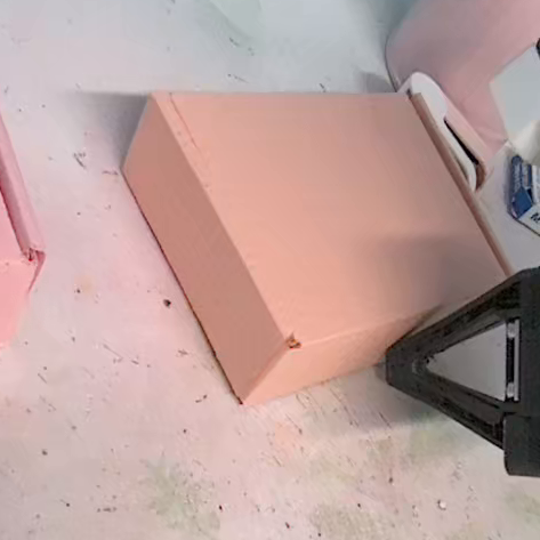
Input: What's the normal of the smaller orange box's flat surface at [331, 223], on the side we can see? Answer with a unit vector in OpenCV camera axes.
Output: (0.50, -0.54, -0.68)
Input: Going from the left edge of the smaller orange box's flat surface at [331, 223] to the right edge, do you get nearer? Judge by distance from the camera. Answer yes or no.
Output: No
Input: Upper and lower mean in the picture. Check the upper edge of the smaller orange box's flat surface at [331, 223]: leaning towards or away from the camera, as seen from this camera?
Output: Away
